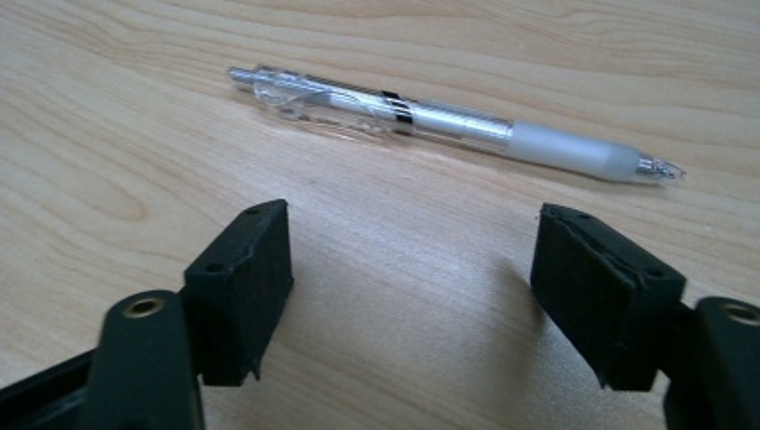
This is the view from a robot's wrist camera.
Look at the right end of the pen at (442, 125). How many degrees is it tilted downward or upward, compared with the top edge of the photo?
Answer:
down by 12°
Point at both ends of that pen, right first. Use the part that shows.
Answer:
(684, 175) and (227, 81)
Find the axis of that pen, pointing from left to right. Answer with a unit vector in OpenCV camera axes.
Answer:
x=0.97, y=0.22, z=-0.09
